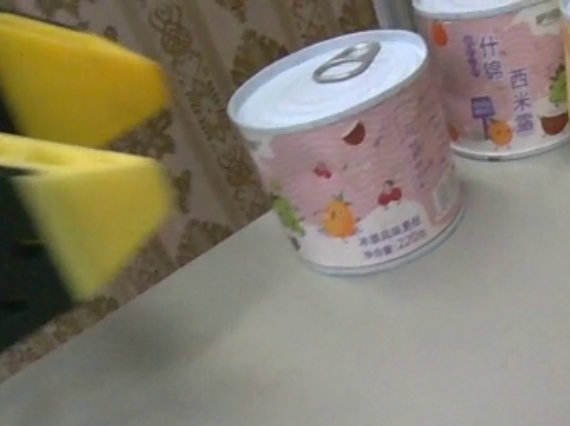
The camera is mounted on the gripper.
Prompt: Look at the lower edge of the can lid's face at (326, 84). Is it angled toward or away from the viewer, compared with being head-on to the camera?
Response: toward

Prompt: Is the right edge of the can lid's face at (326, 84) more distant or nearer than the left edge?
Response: nearer

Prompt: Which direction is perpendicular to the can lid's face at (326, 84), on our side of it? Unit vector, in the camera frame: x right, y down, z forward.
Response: (-0.35, -0.83, -0.44)

